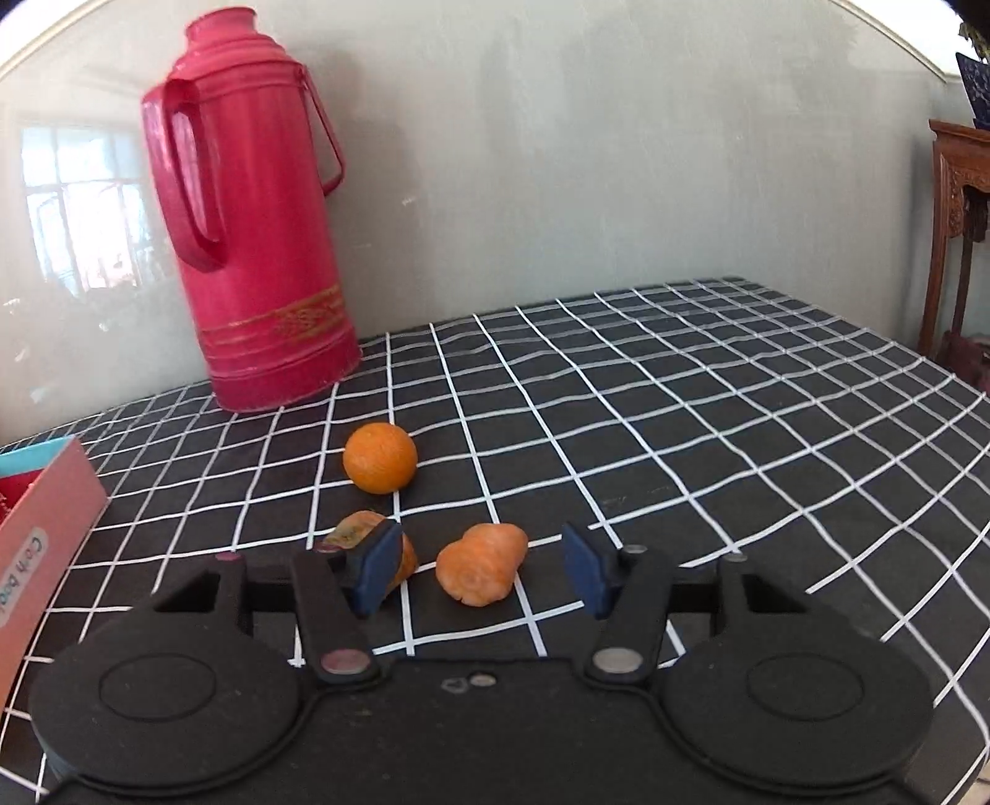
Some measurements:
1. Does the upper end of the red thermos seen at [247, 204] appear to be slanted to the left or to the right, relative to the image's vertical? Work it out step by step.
Ends: upper [231, 6]; lower [293, 403]
Result: to the left
